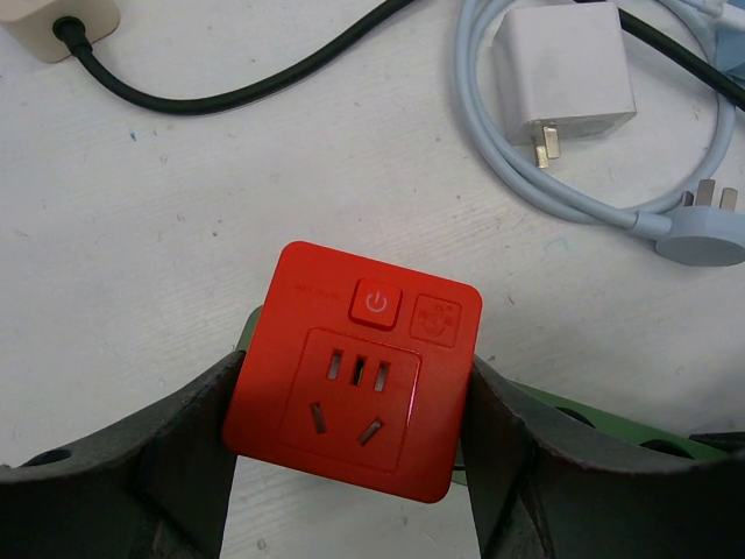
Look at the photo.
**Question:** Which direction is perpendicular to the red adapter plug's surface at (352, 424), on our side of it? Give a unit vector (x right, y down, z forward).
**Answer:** [0.04, -0.31, -0.95]

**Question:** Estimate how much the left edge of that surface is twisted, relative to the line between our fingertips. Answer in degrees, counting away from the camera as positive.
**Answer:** -2

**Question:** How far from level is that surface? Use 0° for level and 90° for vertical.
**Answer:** 11°

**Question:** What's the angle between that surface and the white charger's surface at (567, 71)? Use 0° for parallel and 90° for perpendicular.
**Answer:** 13°

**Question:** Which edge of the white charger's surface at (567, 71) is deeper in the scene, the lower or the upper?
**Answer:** upper

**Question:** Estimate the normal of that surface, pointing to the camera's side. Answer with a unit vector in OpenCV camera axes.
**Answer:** [0.02, -0.09, -1.00]

